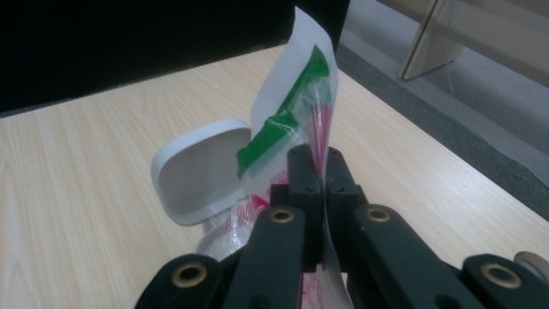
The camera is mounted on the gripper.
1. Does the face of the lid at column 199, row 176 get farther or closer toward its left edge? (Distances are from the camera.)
Closer.
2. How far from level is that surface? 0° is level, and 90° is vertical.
87 degrees.
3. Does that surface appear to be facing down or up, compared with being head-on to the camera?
Down.
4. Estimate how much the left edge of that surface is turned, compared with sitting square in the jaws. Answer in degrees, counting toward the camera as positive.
39
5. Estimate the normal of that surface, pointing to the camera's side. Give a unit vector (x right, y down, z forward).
(0.61, 0.59, -0.52)
